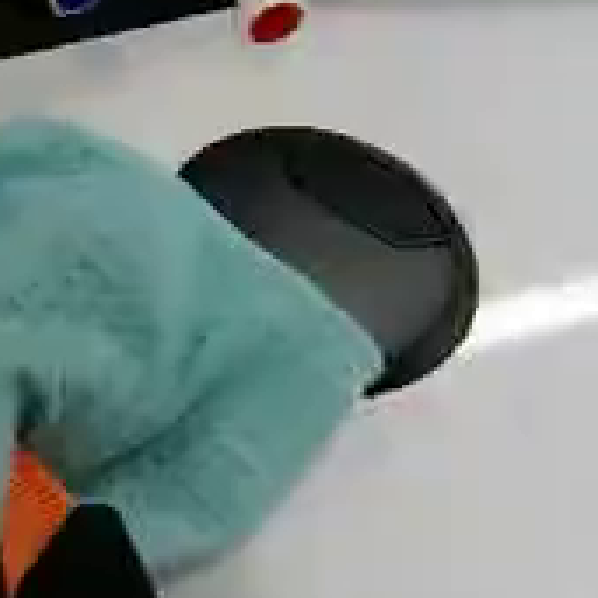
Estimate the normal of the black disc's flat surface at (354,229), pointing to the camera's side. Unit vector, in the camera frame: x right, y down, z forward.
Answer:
[0.33, -0.49, -0.80]
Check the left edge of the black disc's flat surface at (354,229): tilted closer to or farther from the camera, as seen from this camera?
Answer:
Closer
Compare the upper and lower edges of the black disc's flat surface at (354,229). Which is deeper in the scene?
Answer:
Upper
